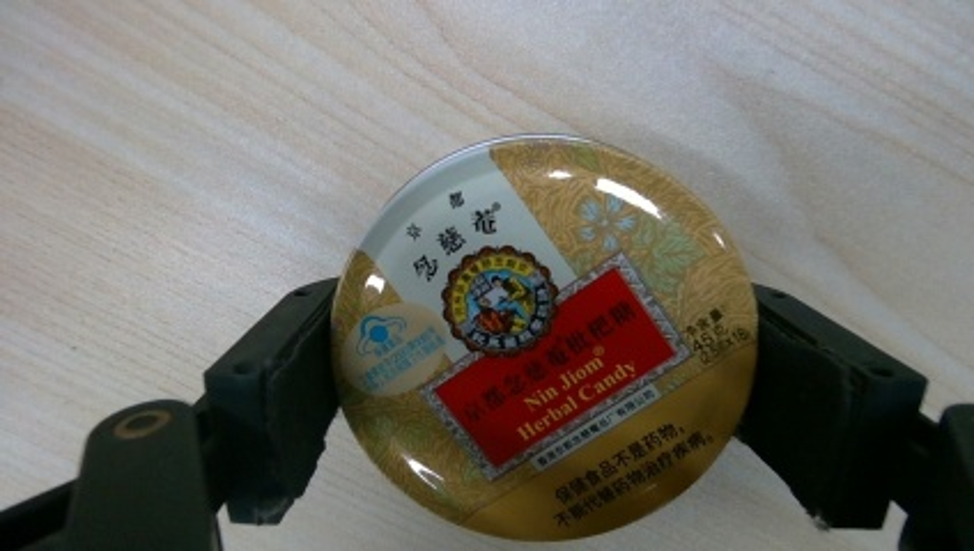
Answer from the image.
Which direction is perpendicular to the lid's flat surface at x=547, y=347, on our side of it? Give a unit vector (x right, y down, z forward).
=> x=-0.03, y=0.20, z=-0.98
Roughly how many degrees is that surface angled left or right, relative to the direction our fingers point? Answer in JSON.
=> {"direction": "left", "degrees": 2}
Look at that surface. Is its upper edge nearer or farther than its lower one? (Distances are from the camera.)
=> Nearer.
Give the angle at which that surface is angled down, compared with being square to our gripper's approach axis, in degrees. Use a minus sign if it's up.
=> -7
